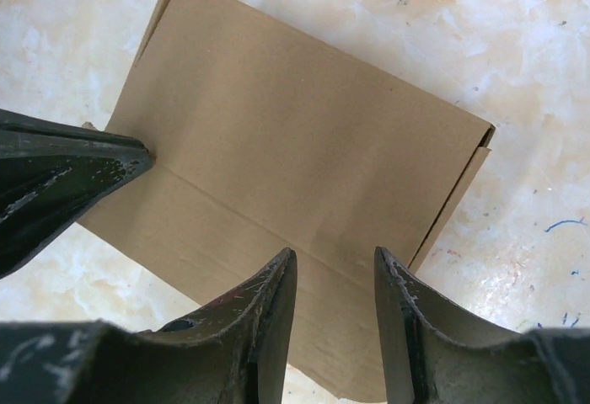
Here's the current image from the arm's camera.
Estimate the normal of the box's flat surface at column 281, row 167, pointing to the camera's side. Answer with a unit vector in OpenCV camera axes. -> x=-0.31, y=-0.02, z=-0.95
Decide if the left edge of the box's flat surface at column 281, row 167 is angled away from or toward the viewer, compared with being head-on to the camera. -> away
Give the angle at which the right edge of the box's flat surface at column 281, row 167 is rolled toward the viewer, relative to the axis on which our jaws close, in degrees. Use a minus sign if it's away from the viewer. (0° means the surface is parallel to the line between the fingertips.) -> 11
